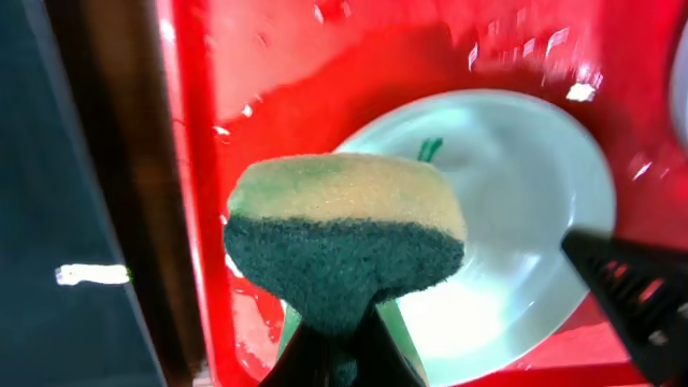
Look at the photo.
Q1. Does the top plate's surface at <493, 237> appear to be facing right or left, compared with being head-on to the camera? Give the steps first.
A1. Normal (right, down, forward): x=0.12, y=0.40, z=-0.91
Result: right

